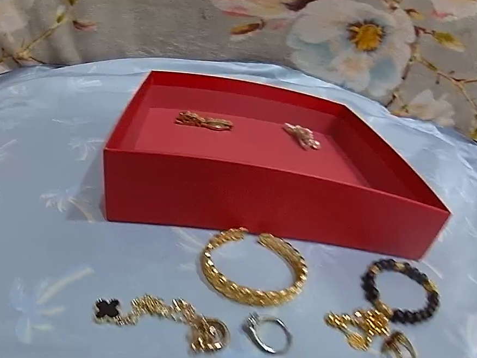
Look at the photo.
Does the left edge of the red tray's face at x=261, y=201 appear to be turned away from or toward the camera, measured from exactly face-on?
toward
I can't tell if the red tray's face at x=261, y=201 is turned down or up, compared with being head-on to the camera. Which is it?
down
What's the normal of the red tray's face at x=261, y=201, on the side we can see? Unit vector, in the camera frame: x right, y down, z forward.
x=0.10, y=0.49, z=-0.87
